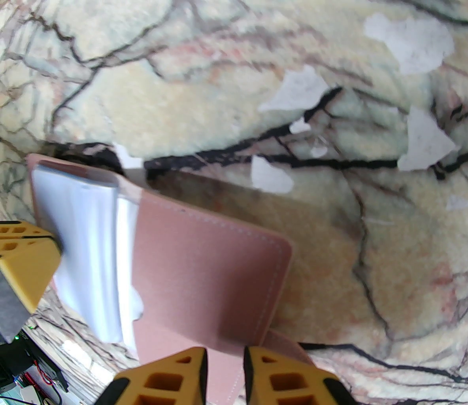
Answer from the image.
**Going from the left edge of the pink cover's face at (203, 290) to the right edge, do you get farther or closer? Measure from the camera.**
closer

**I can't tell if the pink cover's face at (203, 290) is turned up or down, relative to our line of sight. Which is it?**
down

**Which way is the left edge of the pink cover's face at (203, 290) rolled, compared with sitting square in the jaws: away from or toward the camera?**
away

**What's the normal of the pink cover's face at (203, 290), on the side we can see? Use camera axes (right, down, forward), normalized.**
[-0.39, 0.19, -0.90]

